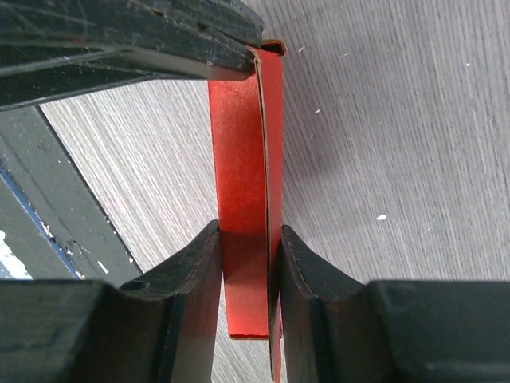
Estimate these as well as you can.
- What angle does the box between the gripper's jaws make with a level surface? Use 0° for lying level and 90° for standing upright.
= 1°
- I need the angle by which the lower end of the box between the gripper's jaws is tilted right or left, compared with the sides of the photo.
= 0°
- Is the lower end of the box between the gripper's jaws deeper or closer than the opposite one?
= Deeper
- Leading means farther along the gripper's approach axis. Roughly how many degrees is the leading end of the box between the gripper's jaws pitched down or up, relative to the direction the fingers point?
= 65° up
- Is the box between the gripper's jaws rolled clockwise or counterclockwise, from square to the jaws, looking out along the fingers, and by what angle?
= 0°
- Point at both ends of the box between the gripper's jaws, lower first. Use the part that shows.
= (249, 339) and (248, 39)
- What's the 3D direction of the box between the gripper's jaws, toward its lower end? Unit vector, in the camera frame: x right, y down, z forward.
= (-0.01, 0.90, 0.43)
